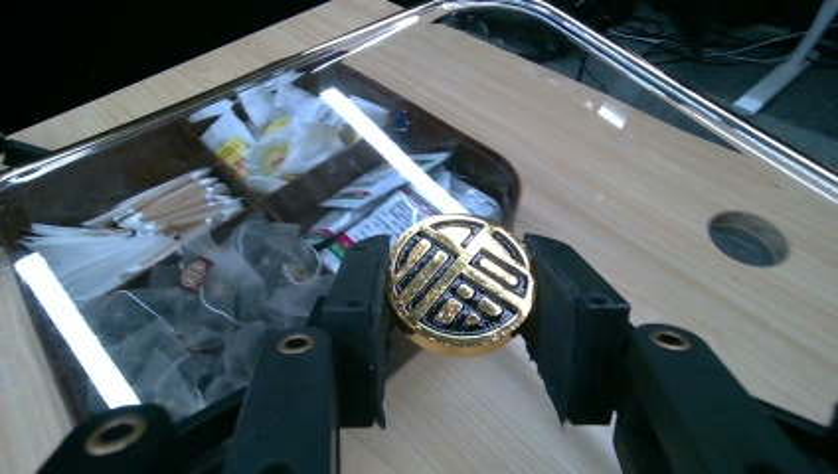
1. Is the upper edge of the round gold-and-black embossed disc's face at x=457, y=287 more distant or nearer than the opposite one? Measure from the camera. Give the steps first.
Normal (right, down, forward): [-0.10, -0.57, -0.81]
Result: more distant
